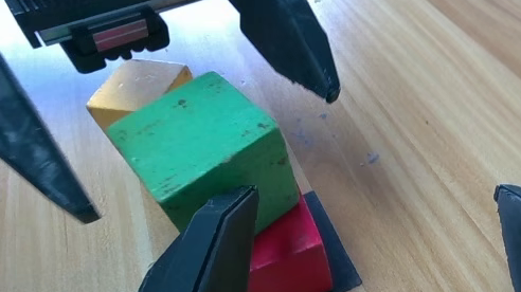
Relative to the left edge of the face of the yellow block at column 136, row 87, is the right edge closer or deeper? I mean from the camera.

closer

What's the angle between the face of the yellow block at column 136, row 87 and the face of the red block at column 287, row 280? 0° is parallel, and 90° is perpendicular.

87°

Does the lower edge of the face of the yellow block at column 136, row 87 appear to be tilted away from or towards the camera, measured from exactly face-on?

towards

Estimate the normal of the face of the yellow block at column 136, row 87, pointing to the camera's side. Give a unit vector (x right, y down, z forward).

x=-0.24, y=-0.67, z=-0.70

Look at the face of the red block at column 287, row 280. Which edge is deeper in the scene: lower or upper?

lower

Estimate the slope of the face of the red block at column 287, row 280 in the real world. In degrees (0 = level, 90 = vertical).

89°

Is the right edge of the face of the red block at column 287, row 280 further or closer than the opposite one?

further

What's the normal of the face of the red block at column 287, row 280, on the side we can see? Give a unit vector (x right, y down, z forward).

x=0.25, y=0.62, z=-0.75

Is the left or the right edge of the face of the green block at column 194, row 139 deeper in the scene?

left

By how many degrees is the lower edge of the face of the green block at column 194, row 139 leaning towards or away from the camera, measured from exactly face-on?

towards by 48°

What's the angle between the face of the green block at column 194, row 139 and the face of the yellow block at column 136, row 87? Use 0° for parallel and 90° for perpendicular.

2°

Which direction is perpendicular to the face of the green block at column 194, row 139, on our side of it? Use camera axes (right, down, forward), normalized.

x=-0.21, y=-0.69, z=-0.69

